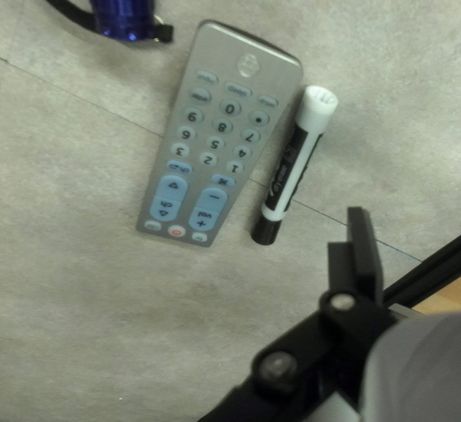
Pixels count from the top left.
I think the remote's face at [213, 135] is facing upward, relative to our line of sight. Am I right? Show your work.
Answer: Normal (right, down, forward): (-0.11, 0.75, -0.65)
Result: Nope
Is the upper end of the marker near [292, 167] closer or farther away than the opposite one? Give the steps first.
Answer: Ends: upper [324, 88]; lower [260, 244]
Axis, lower to upper (right, down, forward): (0.19, -0.66, -0.73)
Result: Closer
